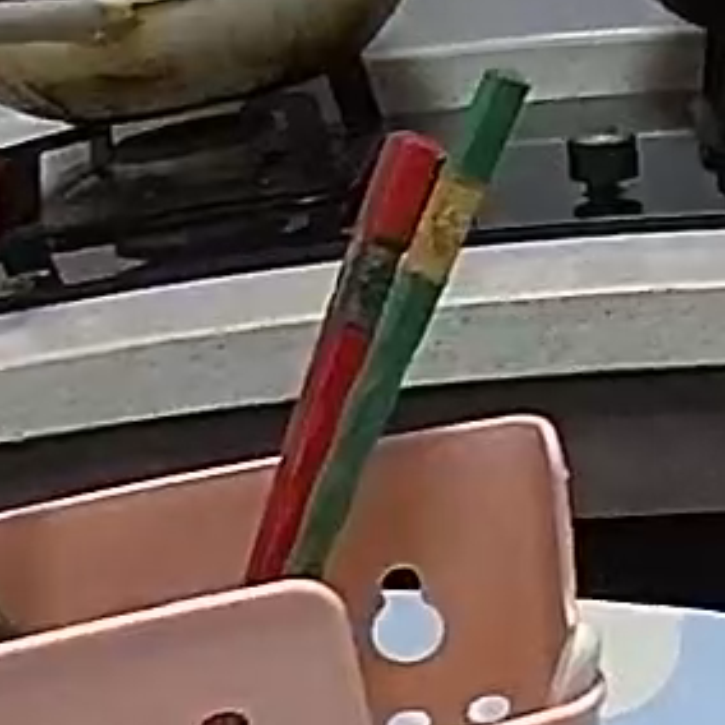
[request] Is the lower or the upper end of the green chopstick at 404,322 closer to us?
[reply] upper
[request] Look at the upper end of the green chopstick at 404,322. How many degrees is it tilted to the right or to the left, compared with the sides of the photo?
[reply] 22° right
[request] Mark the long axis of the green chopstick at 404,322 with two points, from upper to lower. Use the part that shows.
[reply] 511,72 and 302,576
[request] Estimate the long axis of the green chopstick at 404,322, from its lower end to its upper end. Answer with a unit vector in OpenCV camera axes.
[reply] x=0.35, y=-0.91, z=-0.21
